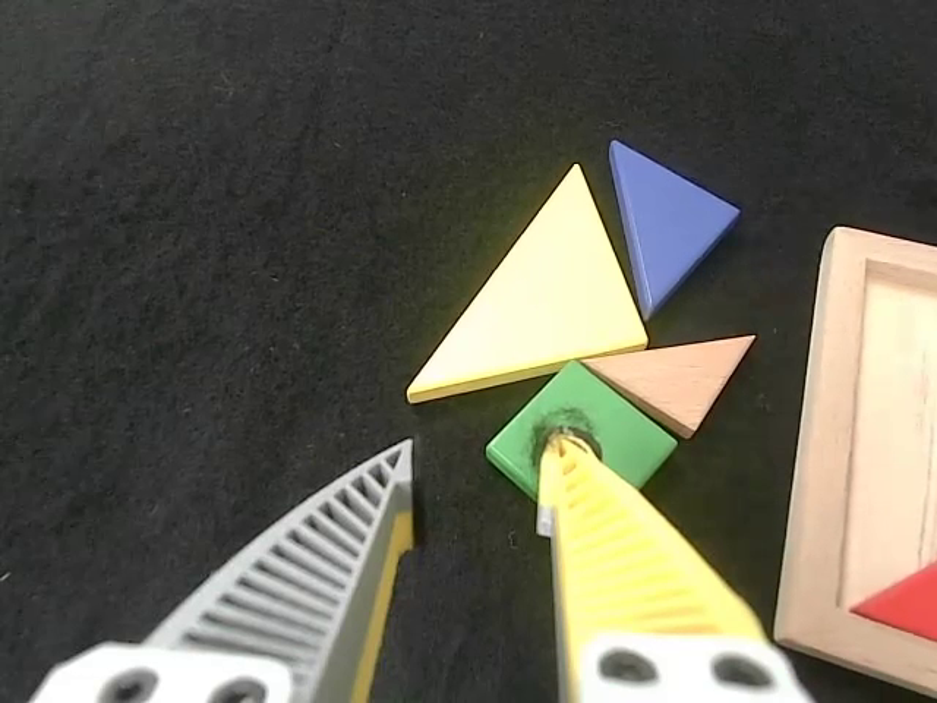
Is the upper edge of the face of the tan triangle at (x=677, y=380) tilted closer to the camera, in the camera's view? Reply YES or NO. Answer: NO
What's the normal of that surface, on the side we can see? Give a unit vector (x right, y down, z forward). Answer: (0.06, -0.44, -0.89)
